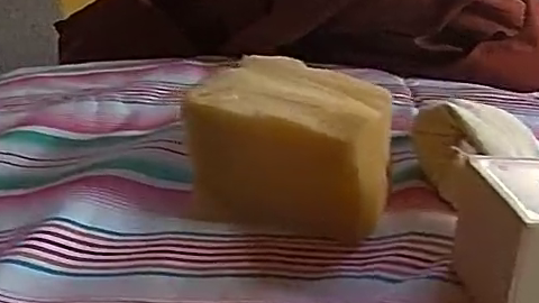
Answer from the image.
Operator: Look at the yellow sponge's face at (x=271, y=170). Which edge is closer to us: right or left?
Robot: Right
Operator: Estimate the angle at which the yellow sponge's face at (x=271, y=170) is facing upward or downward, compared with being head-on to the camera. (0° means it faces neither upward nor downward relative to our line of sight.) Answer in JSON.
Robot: {"direction": "down", "degrees": 29}
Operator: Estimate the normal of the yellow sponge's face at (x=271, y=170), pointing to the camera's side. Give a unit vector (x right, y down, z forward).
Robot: (-0.19, 0.46, -0.87)
